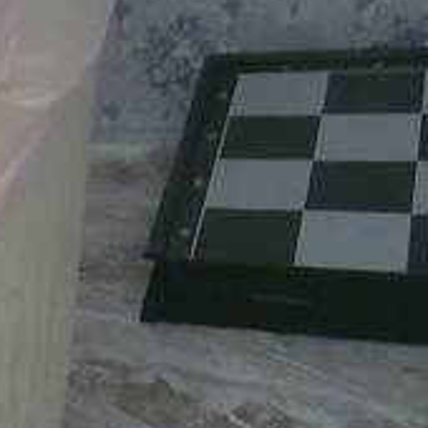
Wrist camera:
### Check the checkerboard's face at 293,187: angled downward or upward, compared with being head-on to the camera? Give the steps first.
Normal (right, down, forward): x=0.05, y=-0.80, z=-0.60
Result: up

